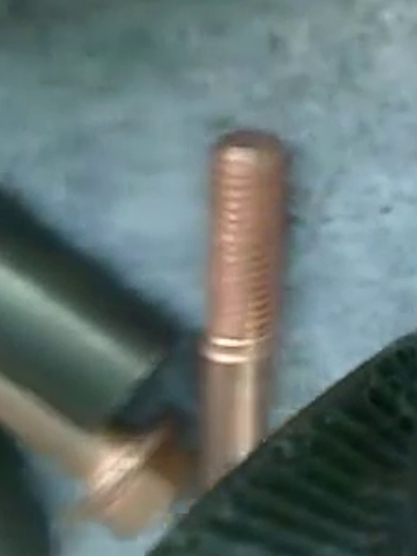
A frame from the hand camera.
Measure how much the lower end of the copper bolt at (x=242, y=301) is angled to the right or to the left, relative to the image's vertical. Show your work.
Ends: lower (x=230, y=485); upper (x=253, y=130)
Result: 4 degrees left

